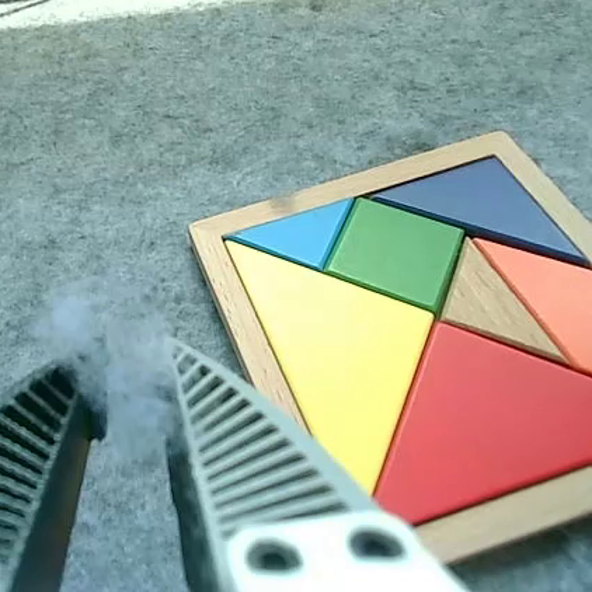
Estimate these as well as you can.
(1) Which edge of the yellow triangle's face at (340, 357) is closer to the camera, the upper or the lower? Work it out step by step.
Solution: Normal (right, down, forward): (0.07, -0.53, -0.84)
Result: lower
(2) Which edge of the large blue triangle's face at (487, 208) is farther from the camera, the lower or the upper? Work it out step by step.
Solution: Normal (right, down, forward): (0.08, -0.55, -0.83)
Result: upper
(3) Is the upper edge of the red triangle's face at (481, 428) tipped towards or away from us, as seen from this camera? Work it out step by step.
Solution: Normal (right, down, forward): (0.09, -0.52, -0.85)
Result: away
